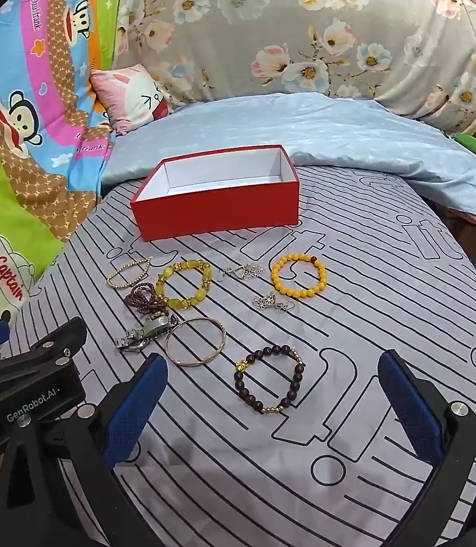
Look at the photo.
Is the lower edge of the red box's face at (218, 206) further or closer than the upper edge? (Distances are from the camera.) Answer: further
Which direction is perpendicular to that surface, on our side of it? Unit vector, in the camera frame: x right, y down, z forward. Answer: x=0.01, y=0.71, z=-0.71
